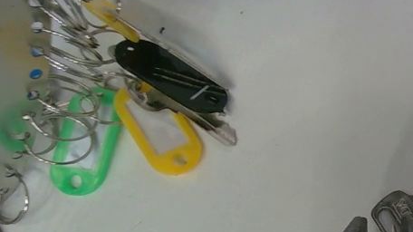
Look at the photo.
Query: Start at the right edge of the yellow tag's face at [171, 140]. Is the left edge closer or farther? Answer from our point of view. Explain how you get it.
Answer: Normal (right, down, forward): x=-0.25, y=-0.33, z=-0.91
Result: Farther.
